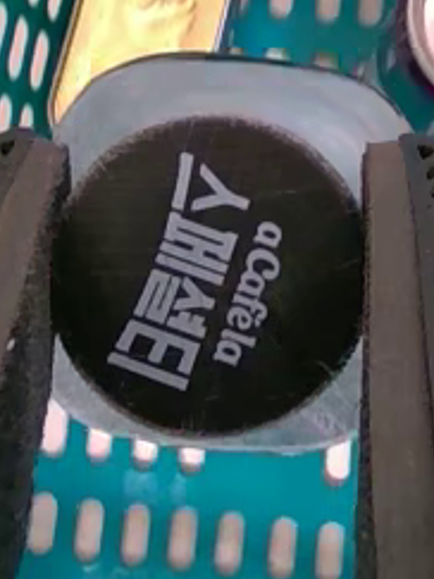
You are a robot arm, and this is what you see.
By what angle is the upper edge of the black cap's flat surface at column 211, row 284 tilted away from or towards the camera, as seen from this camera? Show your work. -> Normal (right, down, forward): [-0.08, 0.05, -1.00]
Result: towards the camera by 2°
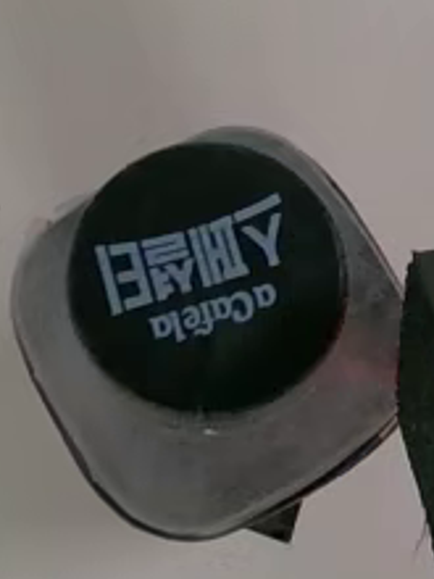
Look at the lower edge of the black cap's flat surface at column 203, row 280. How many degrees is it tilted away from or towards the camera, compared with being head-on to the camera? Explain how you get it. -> Normal (right, down, forward): [-0.01, -0.17, -0.99]
Result: towards the camera by 10°
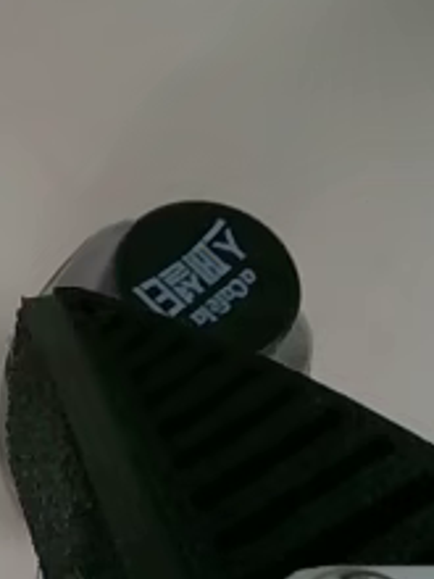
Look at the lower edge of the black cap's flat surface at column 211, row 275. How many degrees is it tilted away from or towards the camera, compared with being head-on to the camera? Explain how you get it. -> Normal (right, down, forward): [0.25, -0.39, -0.89]
Result: towards the camera by 24°
